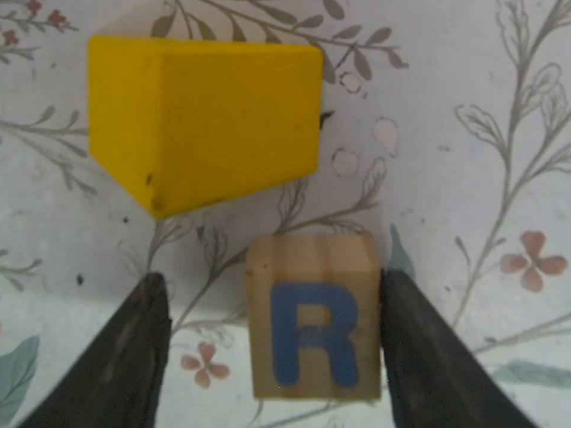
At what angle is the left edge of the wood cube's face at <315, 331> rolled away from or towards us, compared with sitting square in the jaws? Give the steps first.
Normal (right, down, forward): (-0.07, 0.38, -0.92)
Line between the fingertips: (1.00, -0.01, 0.02)
Result: away from us by 5°
